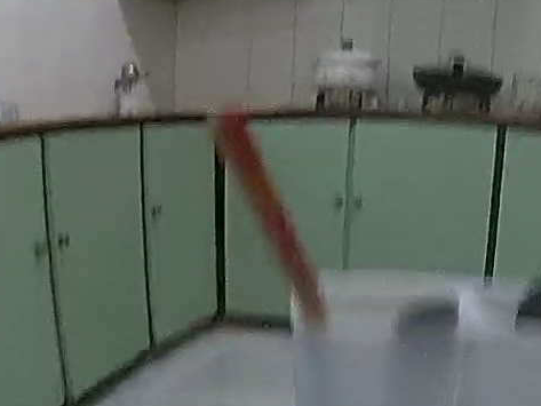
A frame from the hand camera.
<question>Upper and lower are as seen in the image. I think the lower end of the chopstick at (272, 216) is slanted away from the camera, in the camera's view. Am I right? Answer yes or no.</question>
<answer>Yes</answer>
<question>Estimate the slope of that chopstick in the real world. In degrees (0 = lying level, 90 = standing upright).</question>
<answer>59 degrees</answer>
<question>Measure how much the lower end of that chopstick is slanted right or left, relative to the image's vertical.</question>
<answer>26 degrees right</answer>
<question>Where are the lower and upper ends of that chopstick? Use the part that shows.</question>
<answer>(323, 323) and (221, 111)</answer>
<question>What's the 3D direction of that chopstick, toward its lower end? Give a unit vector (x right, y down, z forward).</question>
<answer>x=0.38, y=0.81, z=0.44</answer>
